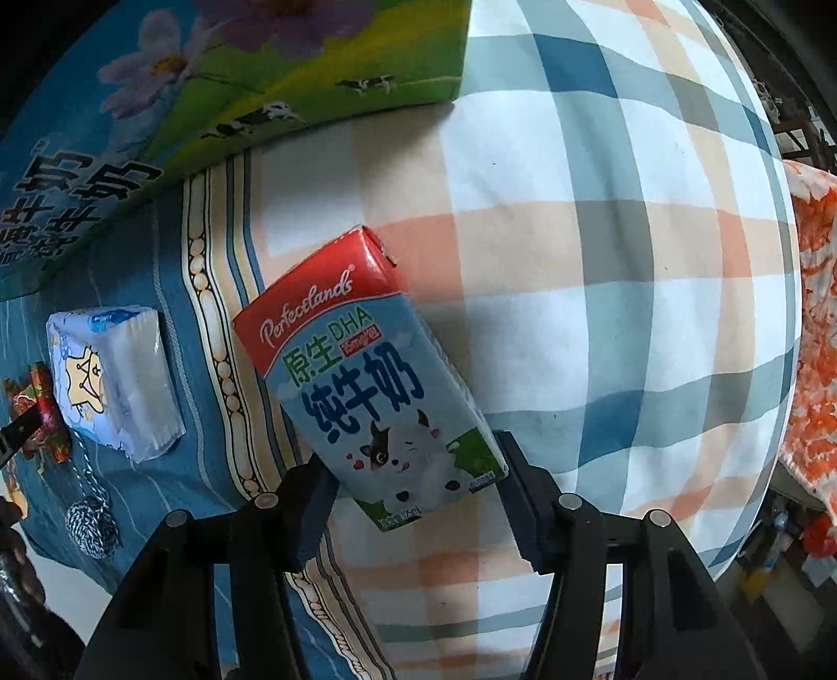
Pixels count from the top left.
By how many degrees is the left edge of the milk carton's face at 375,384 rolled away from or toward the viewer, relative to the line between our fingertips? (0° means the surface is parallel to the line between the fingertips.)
2 deg away
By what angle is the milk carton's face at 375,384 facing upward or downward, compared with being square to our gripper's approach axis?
2 deg up
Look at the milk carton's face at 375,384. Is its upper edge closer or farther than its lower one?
Closer
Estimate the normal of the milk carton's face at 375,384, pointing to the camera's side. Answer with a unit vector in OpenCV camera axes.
(-0.02, 0.17, -0.98)
